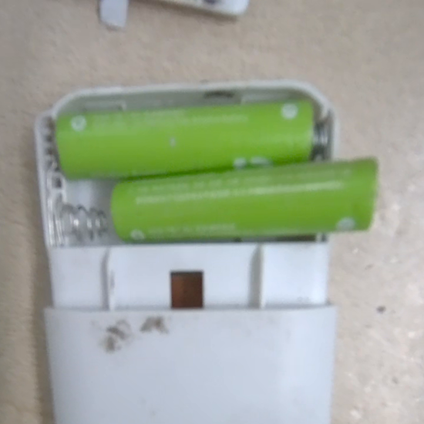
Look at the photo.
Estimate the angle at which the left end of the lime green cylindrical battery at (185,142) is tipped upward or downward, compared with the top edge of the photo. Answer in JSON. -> {"direction": "down", "degrees": 6}
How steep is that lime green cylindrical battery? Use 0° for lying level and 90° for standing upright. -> 2 degrees.
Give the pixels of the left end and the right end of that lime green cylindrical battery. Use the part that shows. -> (58,154) and (314,129)
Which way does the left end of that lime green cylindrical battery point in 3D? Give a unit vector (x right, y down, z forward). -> (-1.00, 0.07, -0.01)
